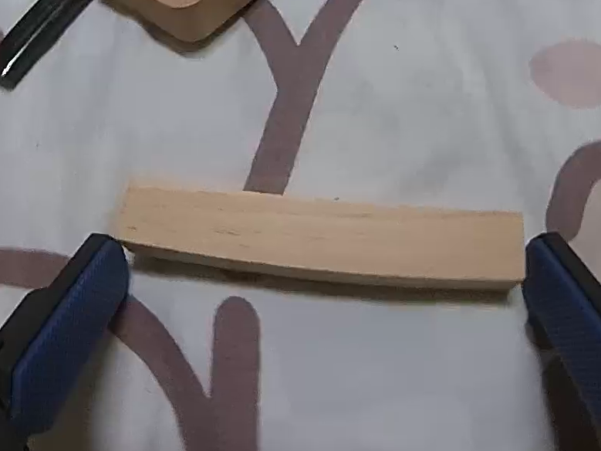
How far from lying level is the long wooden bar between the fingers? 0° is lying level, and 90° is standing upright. 2°
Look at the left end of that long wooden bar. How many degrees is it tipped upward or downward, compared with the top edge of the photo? up by 6°
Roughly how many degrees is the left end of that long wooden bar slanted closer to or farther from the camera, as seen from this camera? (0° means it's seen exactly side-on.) farther by 6°
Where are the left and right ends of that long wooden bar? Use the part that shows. 112,211 and 524,256
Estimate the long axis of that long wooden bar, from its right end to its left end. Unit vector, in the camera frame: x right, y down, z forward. [-0.99, -0.11, 0.13]
